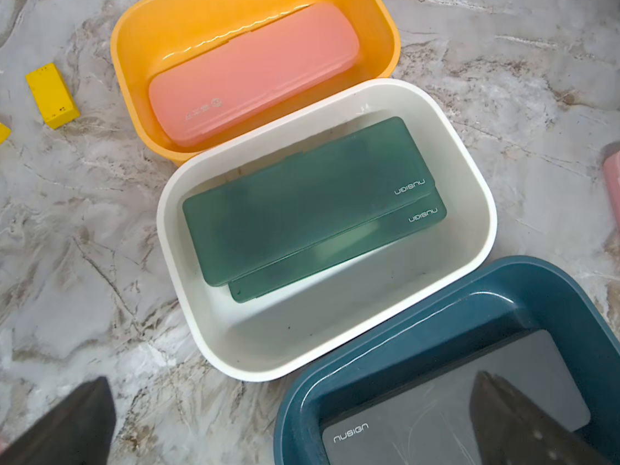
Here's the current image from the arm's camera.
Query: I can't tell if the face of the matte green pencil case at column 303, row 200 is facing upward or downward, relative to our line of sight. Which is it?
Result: up
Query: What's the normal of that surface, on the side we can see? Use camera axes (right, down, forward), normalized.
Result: [0.06, -0.20, -0.98]
